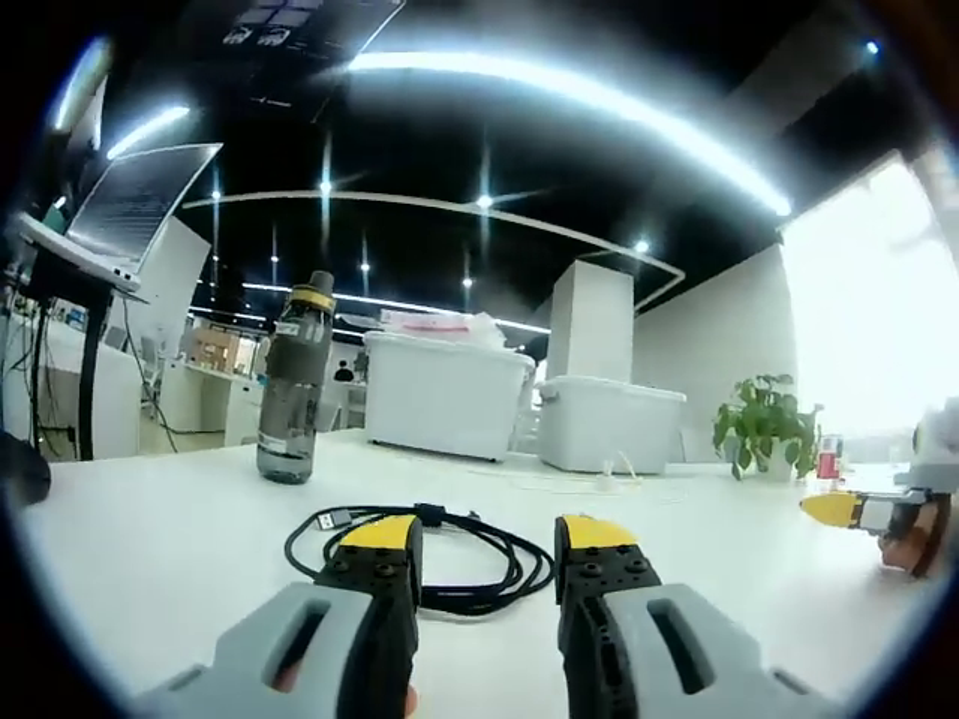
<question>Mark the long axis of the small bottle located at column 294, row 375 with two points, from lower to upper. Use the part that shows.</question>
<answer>column 280, row 482 and column 322, row 271</answer>
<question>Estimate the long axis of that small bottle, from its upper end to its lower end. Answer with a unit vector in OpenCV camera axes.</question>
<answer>x=-0.15, y=0.97, z=-0.20</answer>
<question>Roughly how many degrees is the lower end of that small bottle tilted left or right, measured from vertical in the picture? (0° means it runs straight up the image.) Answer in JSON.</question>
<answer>{"direction": "left", "degrees": 11}</answer>
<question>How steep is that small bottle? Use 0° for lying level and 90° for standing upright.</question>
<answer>89 degrees</answer>
